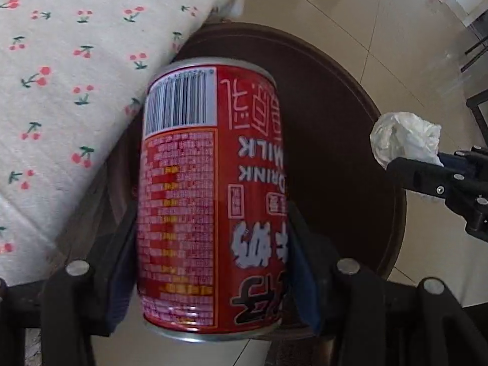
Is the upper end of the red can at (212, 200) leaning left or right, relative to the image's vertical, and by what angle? 2 degrees left.
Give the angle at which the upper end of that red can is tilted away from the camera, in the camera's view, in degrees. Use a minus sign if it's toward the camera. 8
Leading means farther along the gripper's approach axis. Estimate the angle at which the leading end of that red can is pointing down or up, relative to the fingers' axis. 56 degrees up.
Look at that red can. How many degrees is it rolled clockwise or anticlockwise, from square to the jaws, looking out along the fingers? 2 degrees anticlockwise.
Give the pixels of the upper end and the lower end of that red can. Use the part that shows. (207, 58) and (216, 341)
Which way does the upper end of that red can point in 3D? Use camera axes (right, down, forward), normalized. x=-0.06, y=-0.99, z=0.16
